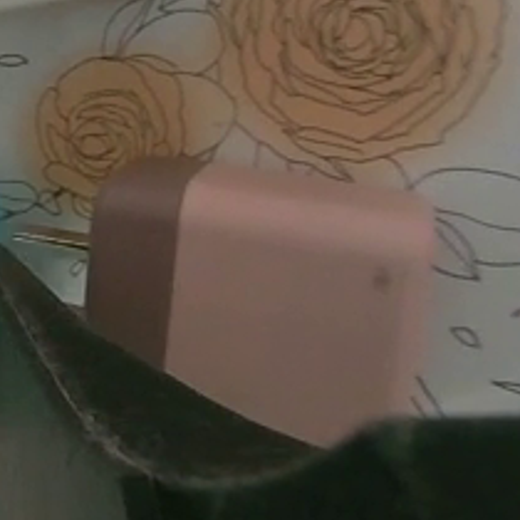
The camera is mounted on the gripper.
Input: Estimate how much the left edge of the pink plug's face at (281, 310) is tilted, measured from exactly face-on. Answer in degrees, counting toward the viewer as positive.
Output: -7
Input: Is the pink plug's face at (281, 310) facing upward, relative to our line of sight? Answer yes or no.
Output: no
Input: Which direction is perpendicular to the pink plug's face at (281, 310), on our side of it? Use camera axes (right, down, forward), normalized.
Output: [-0.13, 0.24, -0.96]
